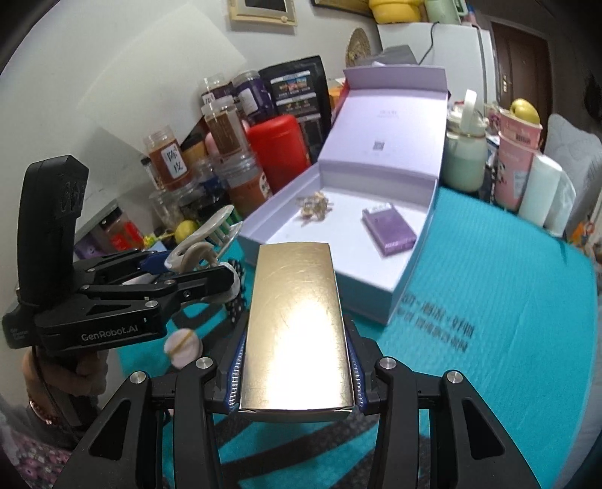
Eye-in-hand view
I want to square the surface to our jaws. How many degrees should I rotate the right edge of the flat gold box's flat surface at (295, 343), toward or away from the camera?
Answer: turn it away from the camera by 4°
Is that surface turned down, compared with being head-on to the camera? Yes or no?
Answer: no
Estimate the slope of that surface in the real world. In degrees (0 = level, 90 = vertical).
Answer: 11°
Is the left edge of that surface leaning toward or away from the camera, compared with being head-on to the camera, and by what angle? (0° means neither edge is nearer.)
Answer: away by 4°
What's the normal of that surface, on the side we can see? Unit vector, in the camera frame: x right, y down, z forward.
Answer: [-0.05, -0.78, -0.62]
